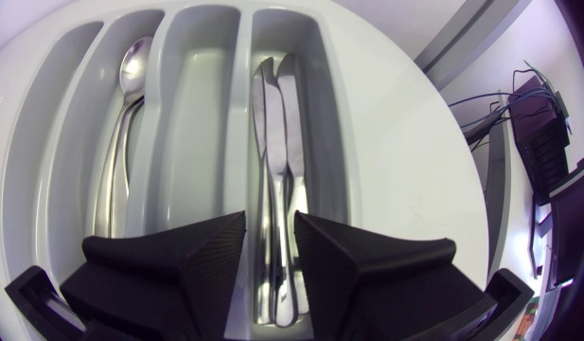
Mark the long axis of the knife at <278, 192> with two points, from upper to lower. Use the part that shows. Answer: <271, 58> and <285, 326>
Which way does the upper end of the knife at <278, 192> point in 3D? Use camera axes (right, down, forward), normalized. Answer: (-0.08, -0.93, 0.35)
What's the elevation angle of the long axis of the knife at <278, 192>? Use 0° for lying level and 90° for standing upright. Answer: 4°
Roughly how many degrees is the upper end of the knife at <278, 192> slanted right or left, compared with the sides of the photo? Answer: Left by 3°
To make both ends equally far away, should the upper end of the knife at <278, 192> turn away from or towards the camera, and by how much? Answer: Turn it towards the camera by 23°
